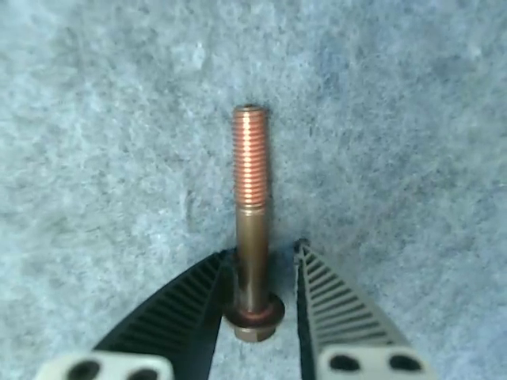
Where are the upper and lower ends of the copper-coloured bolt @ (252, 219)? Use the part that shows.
(247, 104) and (256, 340)
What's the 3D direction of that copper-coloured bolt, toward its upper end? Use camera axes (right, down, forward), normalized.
[-0.03, -0.95, -0.31]
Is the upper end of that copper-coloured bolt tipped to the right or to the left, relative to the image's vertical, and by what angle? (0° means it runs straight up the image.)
2 deg to the left
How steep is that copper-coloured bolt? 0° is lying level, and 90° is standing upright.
8 deg
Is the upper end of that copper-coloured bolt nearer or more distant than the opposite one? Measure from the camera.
nearer
